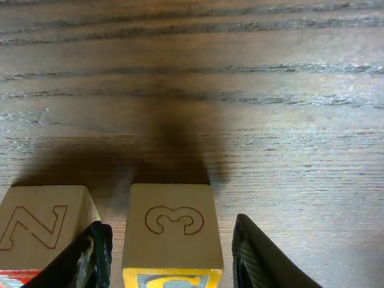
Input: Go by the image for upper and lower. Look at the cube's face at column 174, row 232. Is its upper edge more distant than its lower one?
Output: Yes.
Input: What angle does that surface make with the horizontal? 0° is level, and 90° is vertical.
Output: 89°.
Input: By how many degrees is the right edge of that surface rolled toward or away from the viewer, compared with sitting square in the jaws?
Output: 1° away.
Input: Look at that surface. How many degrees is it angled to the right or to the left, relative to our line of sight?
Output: 4° right.
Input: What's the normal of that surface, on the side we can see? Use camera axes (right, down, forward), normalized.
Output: x=0.10, y=-0.70, z=-0.71
